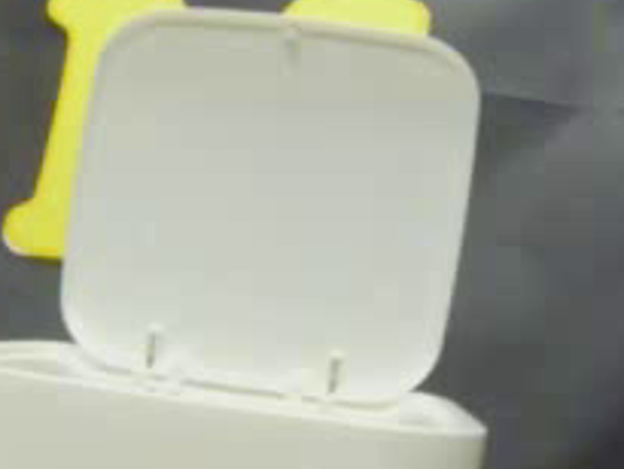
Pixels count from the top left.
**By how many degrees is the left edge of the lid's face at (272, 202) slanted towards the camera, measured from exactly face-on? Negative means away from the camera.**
-5

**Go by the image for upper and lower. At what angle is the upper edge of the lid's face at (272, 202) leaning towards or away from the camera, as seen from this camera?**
Away from the camera by 5°

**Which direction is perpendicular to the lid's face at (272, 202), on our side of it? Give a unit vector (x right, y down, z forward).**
(-0.05, -0.06, -1.00)

